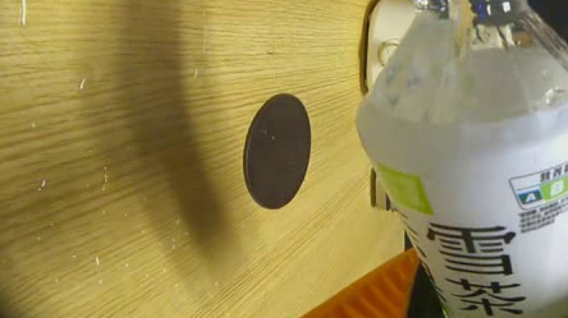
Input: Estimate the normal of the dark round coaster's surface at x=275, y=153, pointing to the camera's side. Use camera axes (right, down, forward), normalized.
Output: (0.84, 0.13, -0.53)
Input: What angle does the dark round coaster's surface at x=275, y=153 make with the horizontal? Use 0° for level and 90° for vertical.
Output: 0°
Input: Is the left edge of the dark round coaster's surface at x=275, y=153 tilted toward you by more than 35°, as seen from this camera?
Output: yes
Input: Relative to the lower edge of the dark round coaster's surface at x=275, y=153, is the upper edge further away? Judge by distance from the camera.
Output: no
